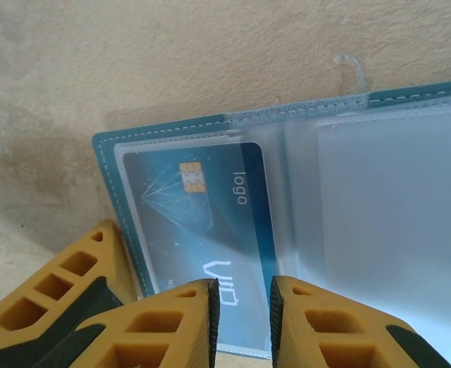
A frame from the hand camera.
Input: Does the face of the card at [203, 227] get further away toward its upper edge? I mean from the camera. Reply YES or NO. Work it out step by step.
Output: Normal (right, down, forward): x=-0.38, y=0.35, z=-0.86
Result: NO
